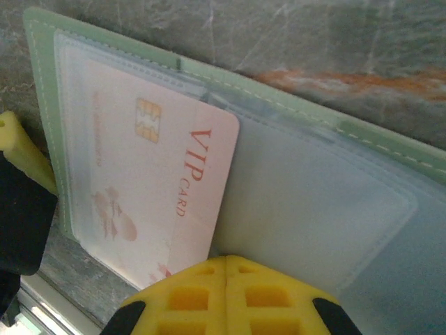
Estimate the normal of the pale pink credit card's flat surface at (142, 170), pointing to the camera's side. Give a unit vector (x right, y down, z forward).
[-0.46, 0.37, -0.81]
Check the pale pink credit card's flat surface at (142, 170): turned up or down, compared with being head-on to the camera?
down
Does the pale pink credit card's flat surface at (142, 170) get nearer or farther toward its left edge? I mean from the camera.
farther
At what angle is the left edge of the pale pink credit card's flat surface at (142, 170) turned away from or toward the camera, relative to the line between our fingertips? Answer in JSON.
{"direction": "away", "degrees": 27}
